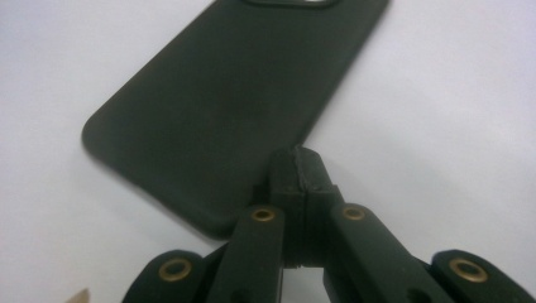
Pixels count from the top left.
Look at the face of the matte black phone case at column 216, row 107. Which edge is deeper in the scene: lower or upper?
The upper edge.
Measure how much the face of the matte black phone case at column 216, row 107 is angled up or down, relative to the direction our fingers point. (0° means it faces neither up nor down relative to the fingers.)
41 deg up.
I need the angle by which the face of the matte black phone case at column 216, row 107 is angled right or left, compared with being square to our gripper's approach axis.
5 deg right.
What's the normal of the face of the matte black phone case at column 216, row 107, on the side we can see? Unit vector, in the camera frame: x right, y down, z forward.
(0.07, -0.40, -0.92)
